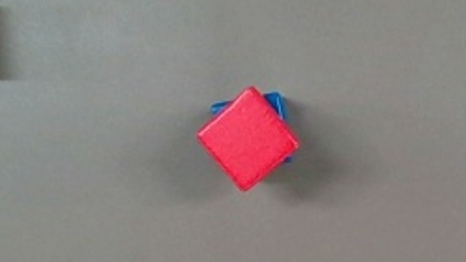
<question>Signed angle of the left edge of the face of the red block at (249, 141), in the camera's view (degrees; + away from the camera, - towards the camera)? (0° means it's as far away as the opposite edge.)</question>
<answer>6</answer>
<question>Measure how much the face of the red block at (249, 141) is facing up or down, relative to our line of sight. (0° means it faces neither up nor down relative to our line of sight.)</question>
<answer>3° down</answer>
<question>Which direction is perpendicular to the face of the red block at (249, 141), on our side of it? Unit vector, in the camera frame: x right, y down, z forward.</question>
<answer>(-0.12, 0.04, -0.99)</answer>
